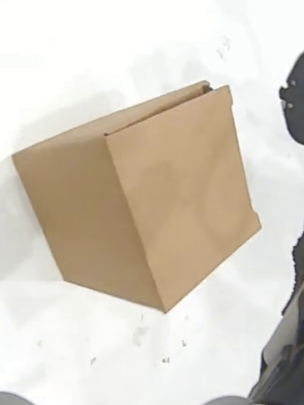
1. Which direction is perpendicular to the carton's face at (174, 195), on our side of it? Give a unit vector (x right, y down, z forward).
[0.73, 0.07, -0.68]
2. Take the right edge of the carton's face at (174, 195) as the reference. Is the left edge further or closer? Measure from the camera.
Closer.
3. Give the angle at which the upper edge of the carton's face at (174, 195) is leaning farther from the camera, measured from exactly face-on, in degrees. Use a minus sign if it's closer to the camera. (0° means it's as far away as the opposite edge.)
-5
